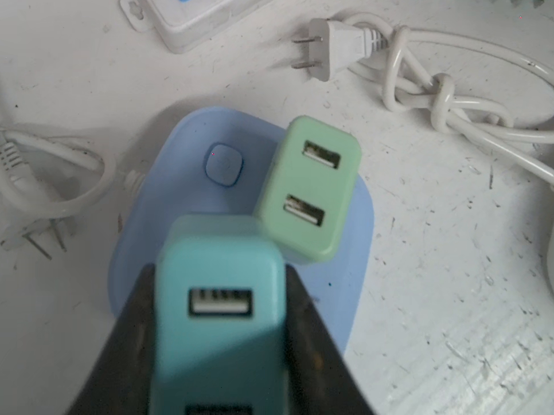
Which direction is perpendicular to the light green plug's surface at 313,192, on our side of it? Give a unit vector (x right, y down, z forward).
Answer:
x=0.14, y=-0.12, z=-0.98
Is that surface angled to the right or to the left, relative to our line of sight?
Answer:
right
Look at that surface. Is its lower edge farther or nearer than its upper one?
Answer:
nearer
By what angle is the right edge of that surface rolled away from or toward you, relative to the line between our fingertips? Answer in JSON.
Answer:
{"direction": "toward", "degrees": 1}
